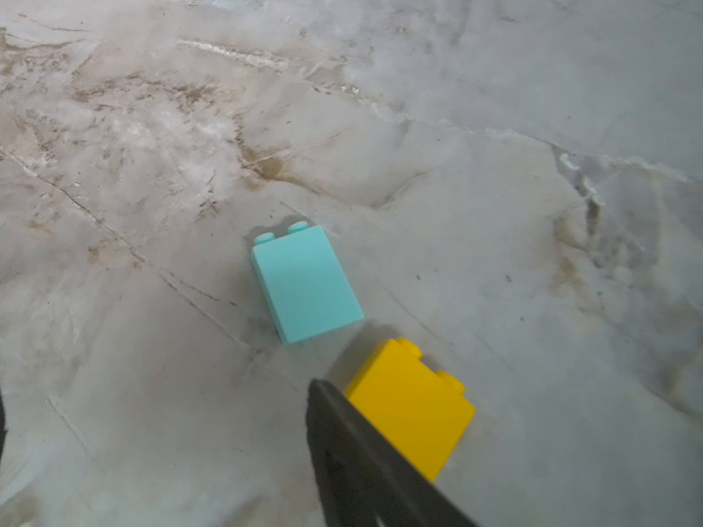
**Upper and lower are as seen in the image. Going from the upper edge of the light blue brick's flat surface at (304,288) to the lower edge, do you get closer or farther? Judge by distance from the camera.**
closer

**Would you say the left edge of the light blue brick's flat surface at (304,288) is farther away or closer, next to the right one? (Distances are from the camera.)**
closer

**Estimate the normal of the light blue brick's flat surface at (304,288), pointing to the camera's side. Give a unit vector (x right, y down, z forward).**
[0.26, -0.26, -0.93]

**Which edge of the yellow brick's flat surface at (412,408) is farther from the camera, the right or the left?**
right

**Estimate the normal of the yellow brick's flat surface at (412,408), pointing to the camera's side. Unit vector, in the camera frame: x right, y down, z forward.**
[0.27, -0.25, -0.93]

